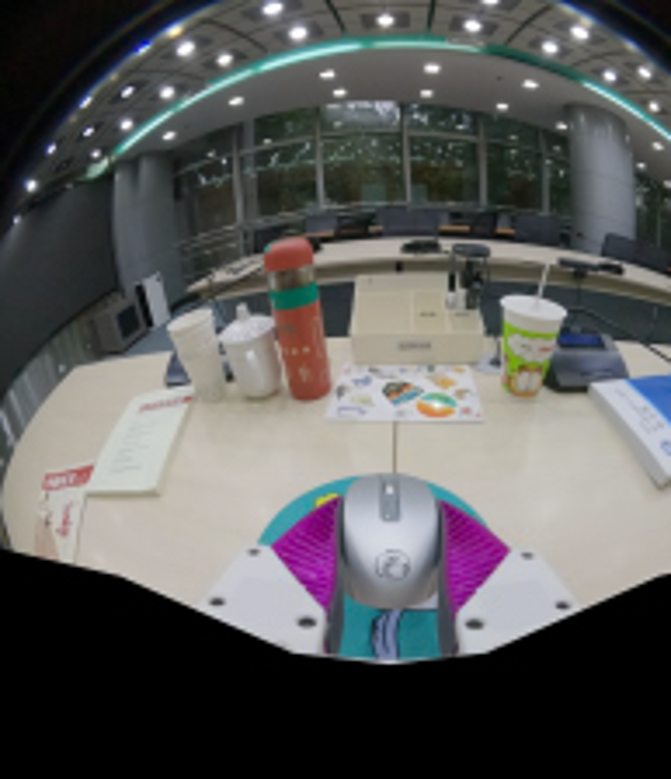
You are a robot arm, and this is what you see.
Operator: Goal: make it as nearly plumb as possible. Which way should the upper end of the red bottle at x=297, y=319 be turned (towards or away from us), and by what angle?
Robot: Turn it towards us by 3 deg
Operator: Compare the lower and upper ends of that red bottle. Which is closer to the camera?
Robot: The upper end
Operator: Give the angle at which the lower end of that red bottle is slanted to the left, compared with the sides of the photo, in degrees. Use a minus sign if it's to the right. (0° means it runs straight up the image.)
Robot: -10
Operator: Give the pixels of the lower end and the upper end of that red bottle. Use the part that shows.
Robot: x=314, y=399 and x=285, y=239
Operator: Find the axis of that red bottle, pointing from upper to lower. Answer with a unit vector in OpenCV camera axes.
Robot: [0.16, 0.85, 0.51]
